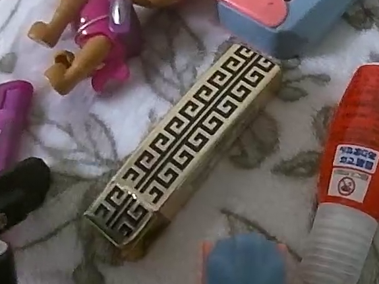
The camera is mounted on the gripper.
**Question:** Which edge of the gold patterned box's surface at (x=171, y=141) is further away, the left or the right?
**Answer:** Left

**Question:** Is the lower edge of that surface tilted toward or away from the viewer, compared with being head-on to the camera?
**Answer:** Toward

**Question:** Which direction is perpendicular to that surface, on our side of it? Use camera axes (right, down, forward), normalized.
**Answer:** (-0.16, -0.40, -0.90)

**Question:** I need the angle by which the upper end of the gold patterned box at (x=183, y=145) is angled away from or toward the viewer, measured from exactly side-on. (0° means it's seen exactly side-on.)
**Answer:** 12 degrees away

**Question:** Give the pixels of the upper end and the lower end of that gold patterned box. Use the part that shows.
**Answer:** (x=267, y=52) and (x=104, y=243)

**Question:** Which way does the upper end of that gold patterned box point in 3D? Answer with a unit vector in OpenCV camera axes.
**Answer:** (0.63, -0.75, 0.21)

